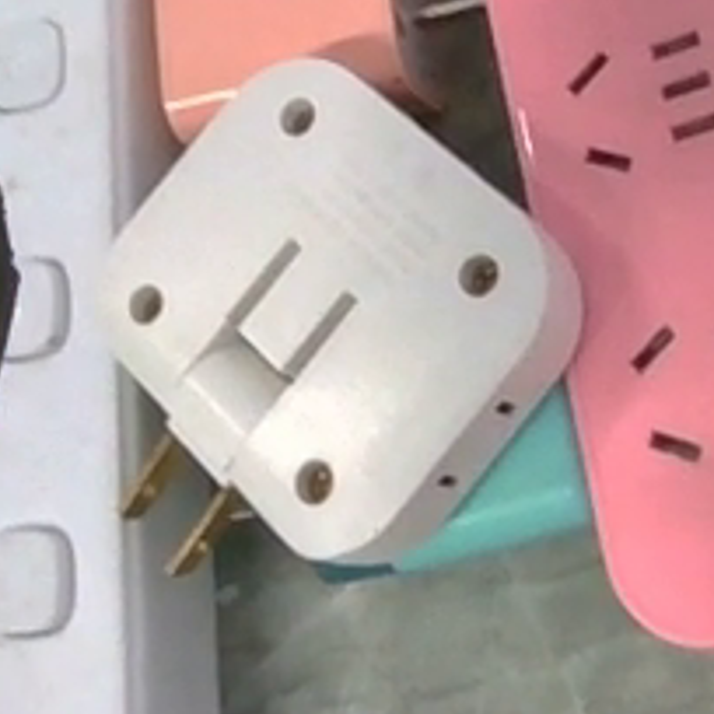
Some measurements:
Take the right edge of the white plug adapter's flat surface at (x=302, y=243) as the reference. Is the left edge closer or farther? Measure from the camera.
Farther
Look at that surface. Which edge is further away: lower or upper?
The upper edge
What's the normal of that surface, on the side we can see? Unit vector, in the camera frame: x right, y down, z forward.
[-0.45, -0.16, -0.88]
